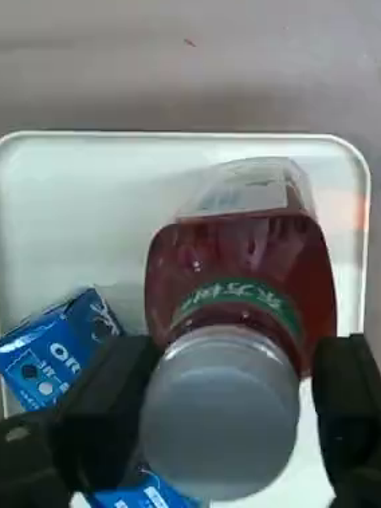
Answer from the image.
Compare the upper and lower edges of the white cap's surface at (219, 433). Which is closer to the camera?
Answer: upper
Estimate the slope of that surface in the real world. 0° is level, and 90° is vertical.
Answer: 3 degrees
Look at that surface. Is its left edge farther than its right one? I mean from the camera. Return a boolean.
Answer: true
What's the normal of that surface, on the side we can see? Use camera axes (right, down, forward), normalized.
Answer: [-0.21, 0.33, -0.92]
